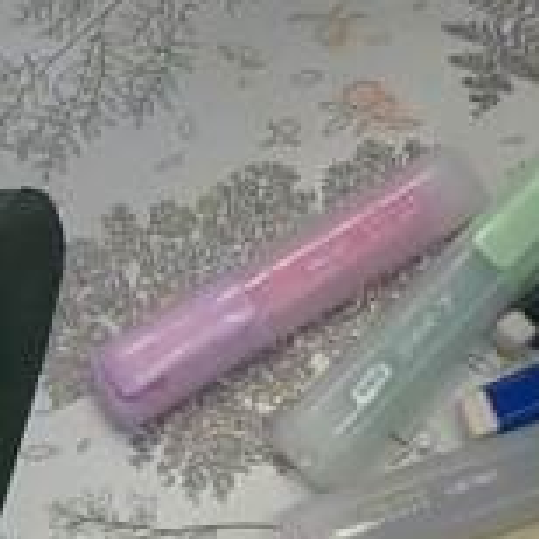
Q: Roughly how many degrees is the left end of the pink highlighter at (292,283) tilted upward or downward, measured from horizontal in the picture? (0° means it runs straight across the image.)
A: down by 31°
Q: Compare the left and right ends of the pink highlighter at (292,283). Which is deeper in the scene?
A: right
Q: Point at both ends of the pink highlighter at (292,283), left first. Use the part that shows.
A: (98,399) and (476,173)
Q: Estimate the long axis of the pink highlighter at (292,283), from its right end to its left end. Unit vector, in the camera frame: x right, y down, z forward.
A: x=-0.85, y=0.49, z=-0.20
